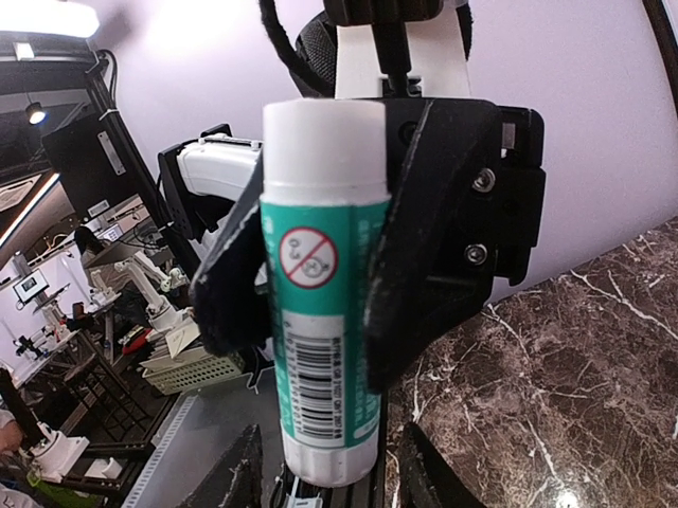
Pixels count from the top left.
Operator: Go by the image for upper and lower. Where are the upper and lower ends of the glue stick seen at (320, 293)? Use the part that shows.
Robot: (315, 99) and (328, 487)
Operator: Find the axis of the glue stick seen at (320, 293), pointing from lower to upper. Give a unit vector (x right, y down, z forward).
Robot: [-0.02, -0.96, -0.27]
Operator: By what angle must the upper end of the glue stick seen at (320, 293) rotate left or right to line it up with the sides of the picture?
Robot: Turn it 2° right
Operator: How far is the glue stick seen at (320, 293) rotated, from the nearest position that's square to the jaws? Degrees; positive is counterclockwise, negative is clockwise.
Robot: 1
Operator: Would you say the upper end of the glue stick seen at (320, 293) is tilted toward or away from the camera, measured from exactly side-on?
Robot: Toward
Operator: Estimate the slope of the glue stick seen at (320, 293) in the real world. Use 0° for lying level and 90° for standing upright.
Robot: 65°
